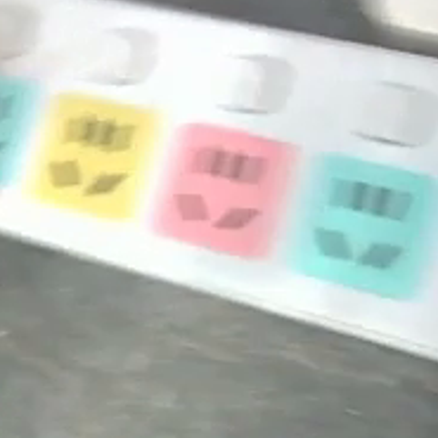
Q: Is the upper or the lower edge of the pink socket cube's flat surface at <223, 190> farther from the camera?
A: The upper edge.
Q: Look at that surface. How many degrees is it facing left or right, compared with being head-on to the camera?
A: Left by 16 degrees.
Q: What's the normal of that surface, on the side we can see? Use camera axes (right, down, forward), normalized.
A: [-0.28, -0.17, -0.95]
